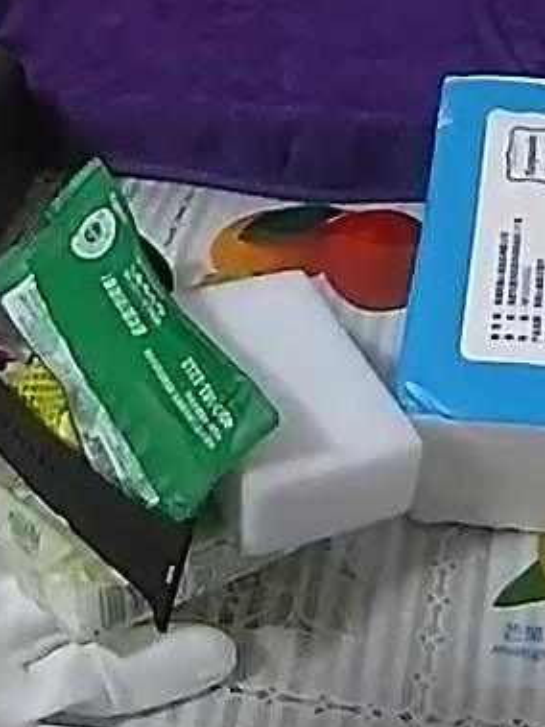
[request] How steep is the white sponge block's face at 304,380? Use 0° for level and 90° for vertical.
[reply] 11 deg
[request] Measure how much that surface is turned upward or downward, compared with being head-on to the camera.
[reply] 46 deg upward
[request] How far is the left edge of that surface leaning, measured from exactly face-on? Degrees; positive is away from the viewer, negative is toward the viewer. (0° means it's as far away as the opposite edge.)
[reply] -8
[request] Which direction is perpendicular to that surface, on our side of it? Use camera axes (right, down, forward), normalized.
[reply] [0.08, -0.73, -0.68]
